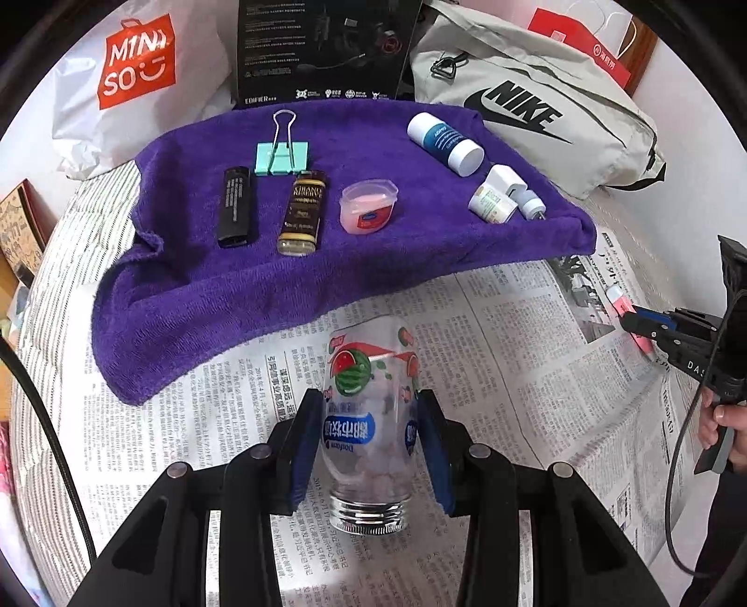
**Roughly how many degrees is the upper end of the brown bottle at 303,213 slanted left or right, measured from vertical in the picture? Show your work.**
Ends: upper 312,170; lower 295,257
Result: 11° right

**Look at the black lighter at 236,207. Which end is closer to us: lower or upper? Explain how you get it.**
Ends: upper 240,166; lower 234,247
Axis, lower to upper (right, down, forward): x=-0.26, y=-0.86, z=0.45
Result: lower

